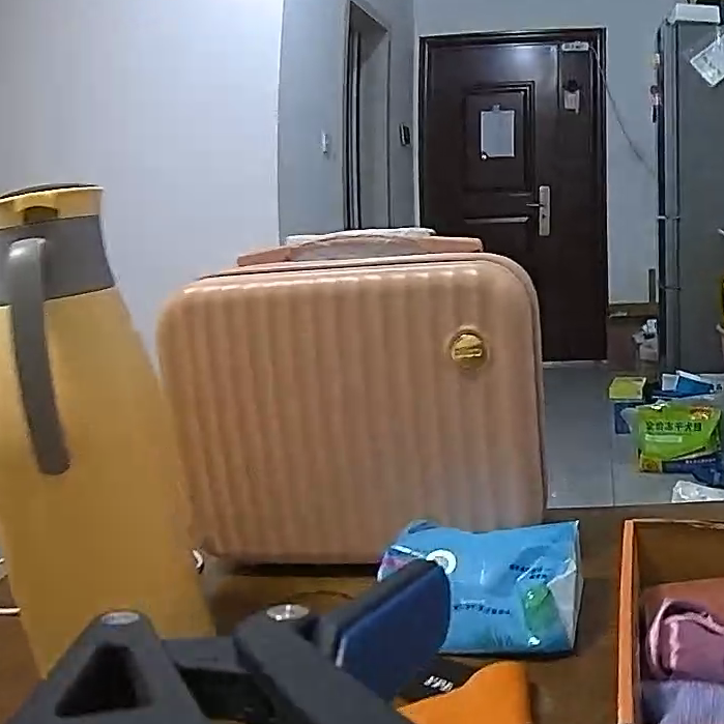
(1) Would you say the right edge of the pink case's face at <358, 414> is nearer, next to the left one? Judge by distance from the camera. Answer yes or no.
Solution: Yes
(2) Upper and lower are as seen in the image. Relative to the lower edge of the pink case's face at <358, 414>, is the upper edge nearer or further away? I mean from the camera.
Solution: Nearer
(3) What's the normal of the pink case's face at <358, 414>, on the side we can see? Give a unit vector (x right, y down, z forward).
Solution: x=-0.24, y=0.19, z=-0.95
